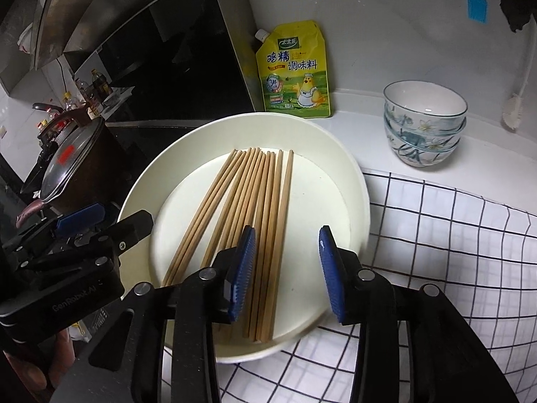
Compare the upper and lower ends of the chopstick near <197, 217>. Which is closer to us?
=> Lower
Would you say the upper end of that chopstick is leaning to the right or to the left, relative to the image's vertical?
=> Right
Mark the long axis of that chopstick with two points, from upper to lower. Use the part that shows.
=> <237, 149> and <163, 286>
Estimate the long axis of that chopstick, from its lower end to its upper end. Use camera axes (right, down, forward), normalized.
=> x=0.37, y=-0.82, z=0.43
